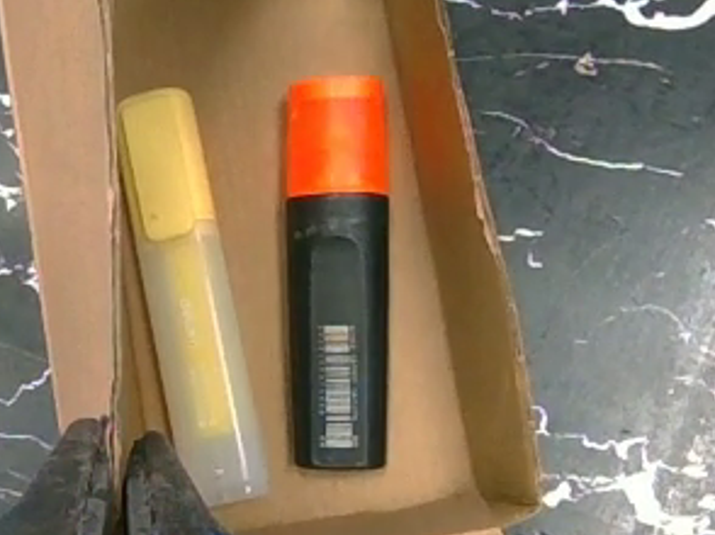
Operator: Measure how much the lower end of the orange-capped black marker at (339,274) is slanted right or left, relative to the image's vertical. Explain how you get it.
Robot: Ends: lower (335,468); upper (342,77)
Result: left by 1°
